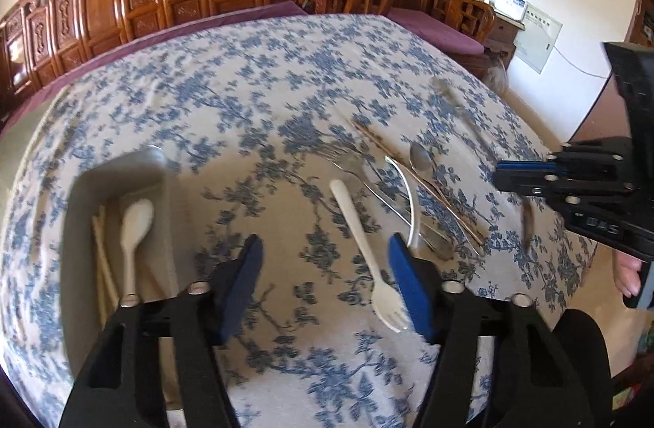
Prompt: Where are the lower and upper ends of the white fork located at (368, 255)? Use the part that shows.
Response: (399, 332) and (335, 178)

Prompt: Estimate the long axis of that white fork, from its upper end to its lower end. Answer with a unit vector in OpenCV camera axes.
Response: x=0.32, y=0.87, z=-0.37

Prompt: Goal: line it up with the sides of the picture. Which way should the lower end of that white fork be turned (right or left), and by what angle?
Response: Turn it left by 23°.

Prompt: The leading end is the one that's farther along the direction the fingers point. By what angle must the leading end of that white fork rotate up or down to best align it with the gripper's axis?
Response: Turn it down by 42°.

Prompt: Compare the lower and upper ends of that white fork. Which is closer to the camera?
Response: Lower.

